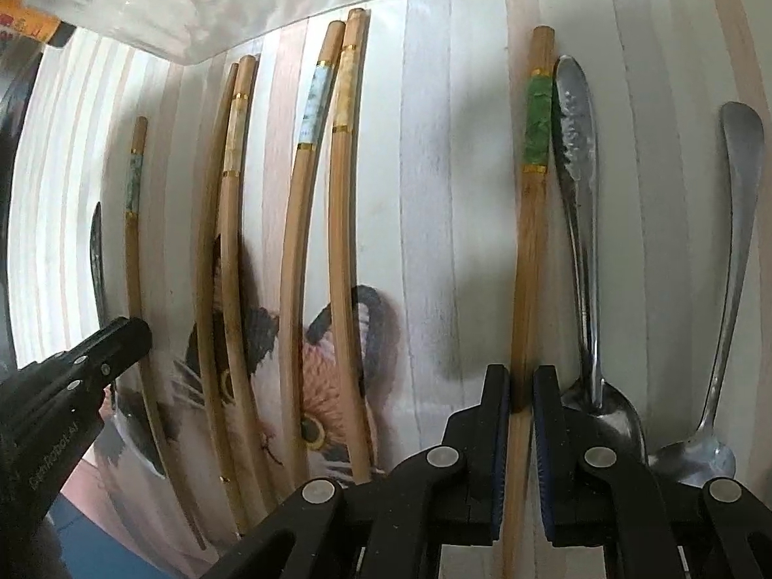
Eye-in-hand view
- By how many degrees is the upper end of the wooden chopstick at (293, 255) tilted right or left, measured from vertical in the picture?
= Right by 5°.
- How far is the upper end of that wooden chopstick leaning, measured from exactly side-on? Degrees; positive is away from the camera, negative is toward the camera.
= -1
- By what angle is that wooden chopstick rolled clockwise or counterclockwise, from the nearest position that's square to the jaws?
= Clockwise by 5°.
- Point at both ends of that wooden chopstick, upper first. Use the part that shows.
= (340, 21) and (300, 494)
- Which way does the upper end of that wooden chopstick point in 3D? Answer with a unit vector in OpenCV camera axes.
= [0.08, -0.99, -0.08]
